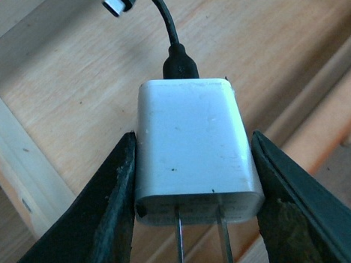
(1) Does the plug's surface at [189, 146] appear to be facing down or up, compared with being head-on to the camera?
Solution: up
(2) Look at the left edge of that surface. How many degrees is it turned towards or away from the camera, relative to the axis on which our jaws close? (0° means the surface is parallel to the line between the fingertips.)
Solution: 3° away from the camera
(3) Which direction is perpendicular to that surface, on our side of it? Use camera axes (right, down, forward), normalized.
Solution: x=0.01, y=-0.64, z=-0.77
